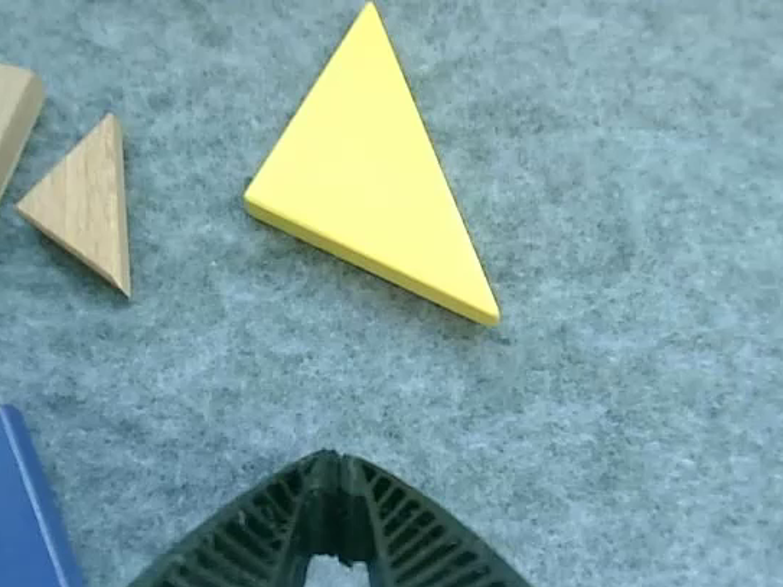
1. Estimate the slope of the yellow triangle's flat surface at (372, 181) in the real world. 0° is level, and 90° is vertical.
1°
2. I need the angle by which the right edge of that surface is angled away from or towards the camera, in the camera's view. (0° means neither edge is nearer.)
Away by 2°
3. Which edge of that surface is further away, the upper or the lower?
Upper
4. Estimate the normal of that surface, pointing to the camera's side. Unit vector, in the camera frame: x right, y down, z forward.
(0.05, -0.37, -0.93)
